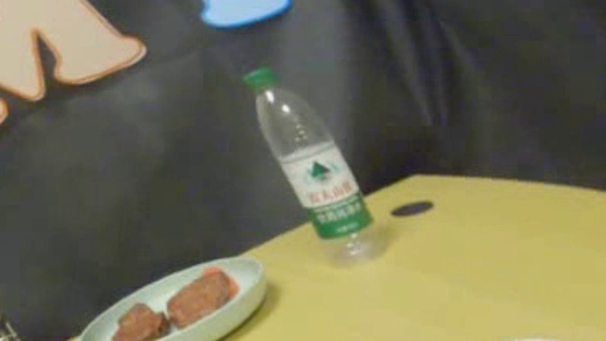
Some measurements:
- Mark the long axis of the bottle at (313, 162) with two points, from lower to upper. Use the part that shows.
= (361, 260) and (254, 70)
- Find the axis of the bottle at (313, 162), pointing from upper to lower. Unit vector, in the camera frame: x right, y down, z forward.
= (0.40, 0.92, -0.05)
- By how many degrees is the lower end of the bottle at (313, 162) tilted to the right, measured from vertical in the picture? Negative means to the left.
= 29
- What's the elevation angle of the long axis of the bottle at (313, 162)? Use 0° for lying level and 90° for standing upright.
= 80 degrees.
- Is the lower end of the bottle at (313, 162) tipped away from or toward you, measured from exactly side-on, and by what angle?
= Toward by 3 degrees.
